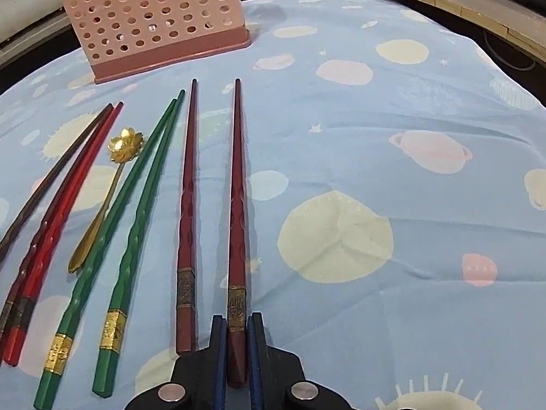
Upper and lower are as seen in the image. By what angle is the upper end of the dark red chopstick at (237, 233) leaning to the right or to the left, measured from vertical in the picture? 0°
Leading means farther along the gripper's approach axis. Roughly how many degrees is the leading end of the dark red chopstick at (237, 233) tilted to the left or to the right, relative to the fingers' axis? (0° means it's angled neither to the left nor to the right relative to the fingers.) 0°
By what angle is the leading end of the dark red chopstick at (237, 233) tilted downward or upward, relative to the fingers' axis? 37° up
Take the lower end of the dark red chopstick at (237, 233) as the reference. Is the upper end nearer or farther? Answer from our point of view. farther
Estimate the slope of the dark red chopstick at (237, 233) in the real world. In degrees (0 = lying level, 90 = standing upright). 2°
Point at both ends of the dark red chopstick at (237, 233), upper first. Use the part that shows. (237, 79) and (237, 387)
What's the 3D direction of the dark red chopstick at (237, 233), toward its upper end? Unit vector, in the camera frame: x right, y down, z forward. (-0.07, -0.71, 0.70)
